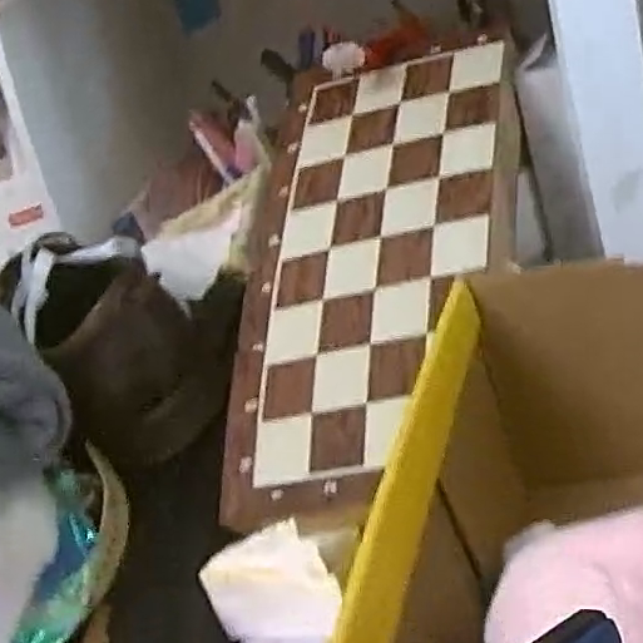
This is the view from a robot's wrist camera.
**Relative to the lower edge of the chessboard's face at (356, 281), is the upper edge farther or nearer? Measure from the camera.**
farther

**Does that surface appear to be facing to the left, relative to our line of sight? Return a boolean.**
true

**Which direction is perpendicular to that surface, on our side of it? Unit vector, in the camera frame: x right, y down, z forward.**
(-0.47, -0.48, -0.74)

